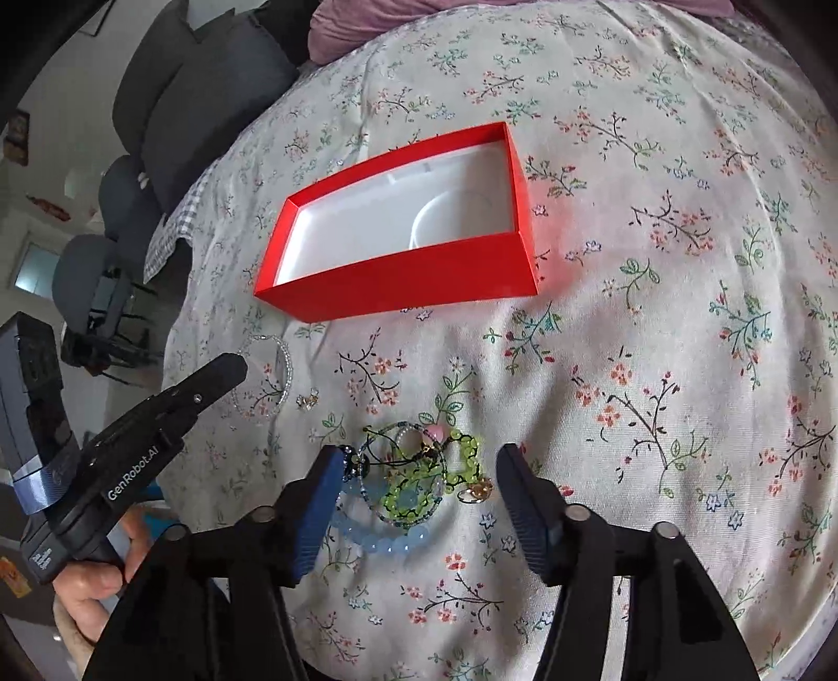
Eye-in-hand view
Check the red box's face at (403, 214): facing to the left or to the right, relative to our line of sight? to the left
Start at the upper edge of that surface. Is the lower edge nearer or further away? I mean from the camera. nearer
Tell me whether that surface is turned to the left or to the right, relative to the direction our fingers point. to the left
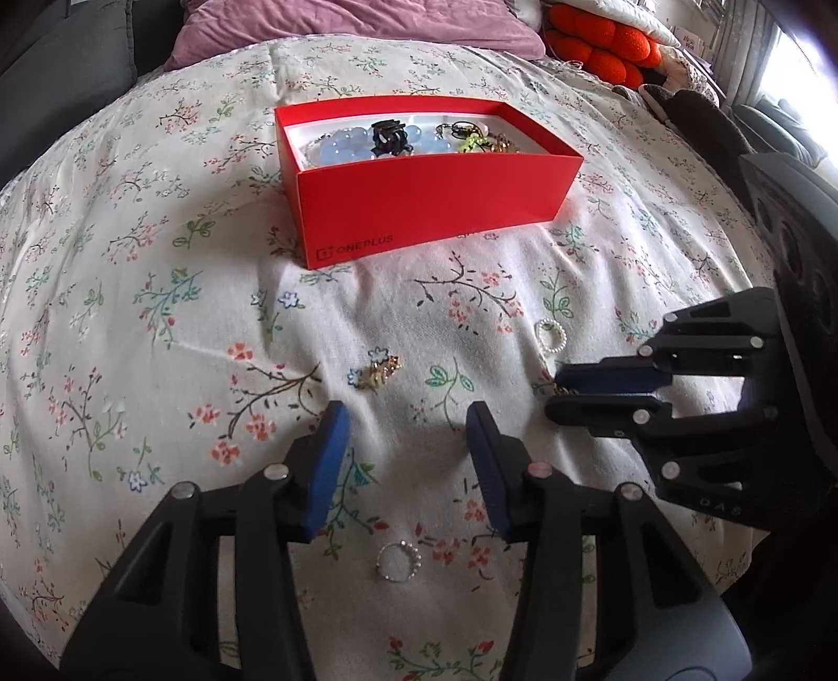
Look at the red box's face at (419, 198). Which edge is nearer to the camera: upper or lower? the upper edge
